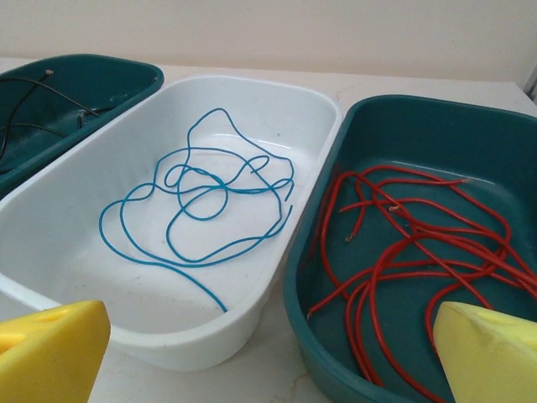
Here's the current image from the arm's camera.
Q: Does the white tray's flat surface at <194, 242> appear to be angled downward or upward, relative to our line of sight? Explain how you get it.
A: Normal (right, down, forward): (0.01, -0.71, -0.70)
Result: Up.
